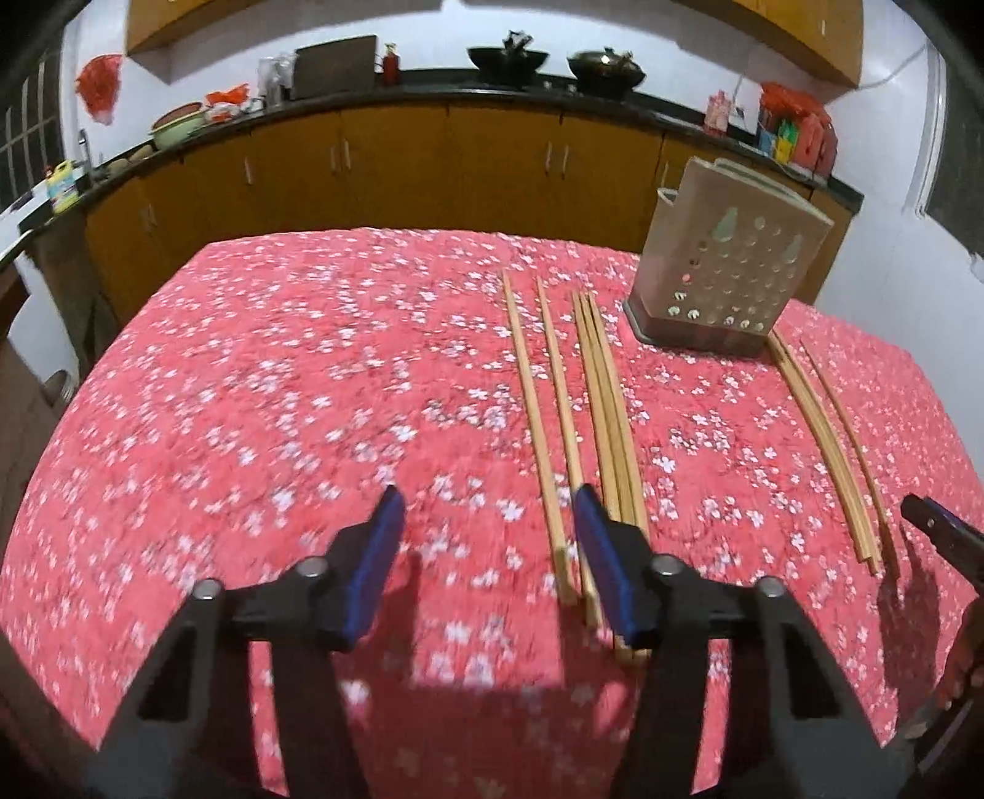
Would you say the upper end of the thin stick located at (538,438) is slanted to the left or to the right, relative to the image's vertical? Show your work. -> Ends: upper (503,270); lower (567,605)
Result: left
